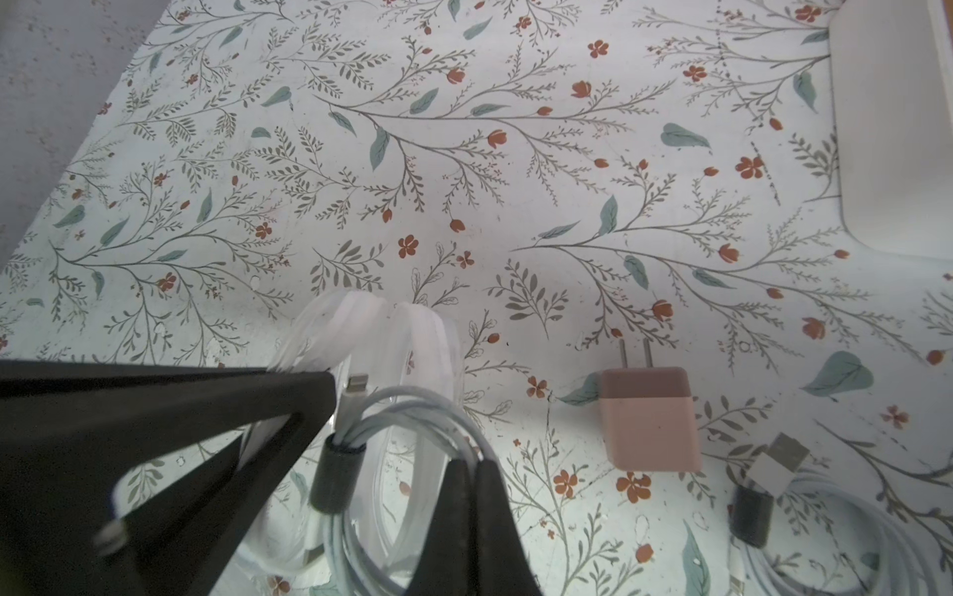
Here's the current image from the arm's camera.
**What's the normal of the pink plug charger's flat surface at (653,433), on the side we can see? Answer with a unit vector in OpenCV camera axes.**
x=-0.19, y=-0.11, z=-0.98

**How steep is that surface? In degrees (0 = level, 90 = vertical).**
11°.

